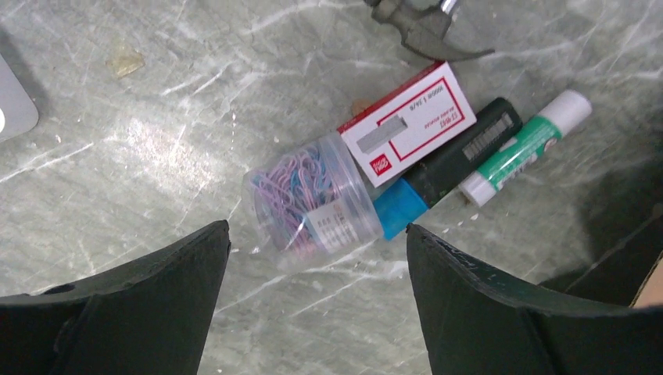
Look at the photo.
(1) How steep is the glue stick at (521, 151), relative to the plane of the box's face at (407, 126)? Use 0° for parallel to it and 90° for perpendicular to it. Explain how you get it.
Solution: Ends: right (583, 95); left (469, 198)
Axis, left to right (right, down, forward): [0.71, -0.69, -0.13]
Other normal: [0.08, 0.30, -0.95]
Result: 2°
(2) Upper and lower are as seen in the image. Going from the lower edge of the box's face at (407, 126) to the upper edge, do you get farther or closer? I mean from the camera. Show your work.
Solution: Normal (right, down, forward): [0.08, 0.30, -0.95]
Result: closer
